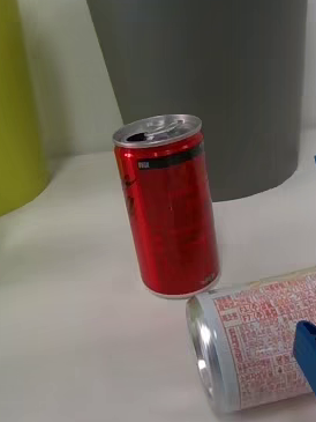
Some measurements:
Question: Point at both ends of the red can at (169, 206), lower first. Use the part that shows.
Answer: (185, 296) and (152, 117)

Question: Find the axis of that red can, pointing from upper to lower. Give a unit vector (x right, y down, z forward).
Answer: [0.17, 0.89, 0.43]

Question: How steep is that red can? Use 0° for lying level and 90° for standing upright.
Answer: 89°.

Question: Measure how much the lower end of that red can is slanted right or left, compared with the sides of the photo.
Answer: Right by 10°.

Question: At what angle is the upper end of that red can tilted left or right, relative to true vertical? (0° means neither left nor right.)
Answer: Left by 1°.

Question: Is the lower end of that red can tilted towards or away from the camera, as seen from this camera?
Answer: Away from the camera.

